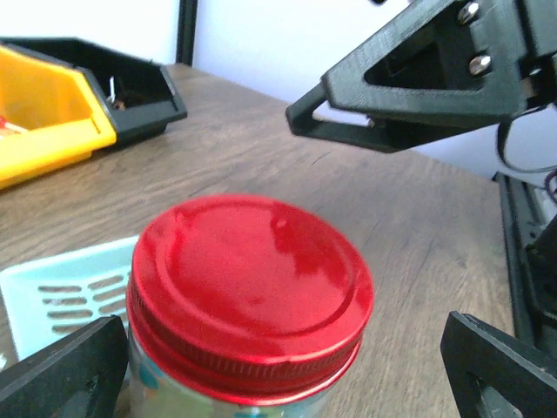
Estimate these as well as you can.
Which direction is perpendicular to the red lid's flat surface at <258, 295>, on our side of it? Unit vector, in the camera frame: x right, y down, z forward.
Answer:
(0.22, -0.80, -0.55)
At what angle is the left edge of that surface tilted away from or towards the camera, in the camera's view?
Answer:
14 degrees towards.
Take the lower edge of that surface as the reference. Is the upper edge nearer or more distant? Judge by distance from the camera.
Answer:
More distant.
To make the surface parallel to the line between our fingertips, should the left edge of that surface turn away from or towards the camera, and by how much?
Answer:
Turn it 14 degrees away from the camera.
